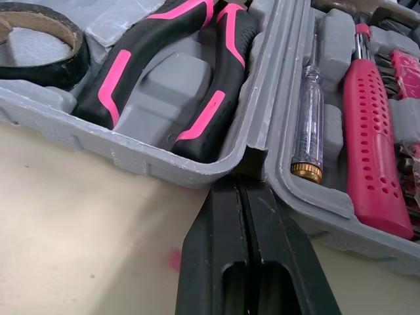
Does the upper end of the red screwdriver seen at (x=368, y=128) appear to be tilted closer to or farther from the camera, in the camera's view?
Farther from the camera.
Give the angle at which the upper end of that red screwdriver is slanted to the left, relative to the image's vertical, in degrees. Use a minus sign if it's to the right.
6
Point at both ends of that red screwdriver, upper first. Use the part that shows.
(x=355, y=17) and (x=379, y=237)
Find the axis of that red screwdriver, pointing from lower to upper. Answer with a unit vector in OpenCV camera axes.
[0.28, -0.77, 0.57]
